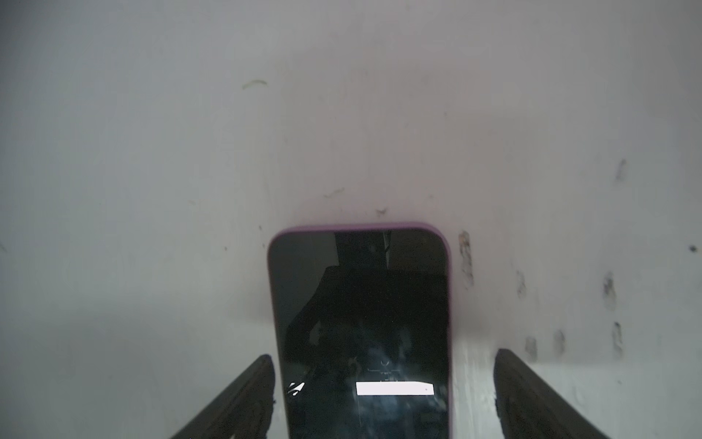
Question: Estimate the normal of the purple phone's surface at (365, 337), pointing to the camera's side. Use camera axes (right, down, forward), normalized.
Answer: [-0.20, 0.10, -0.98]

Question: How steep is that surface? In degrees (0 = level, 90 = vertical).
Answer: 1°

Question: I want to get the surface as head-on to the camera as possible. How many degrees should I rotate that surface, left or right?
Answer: Turn it right by 9°

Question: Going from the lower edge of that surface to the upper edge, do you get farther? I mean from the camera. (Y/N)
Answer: N

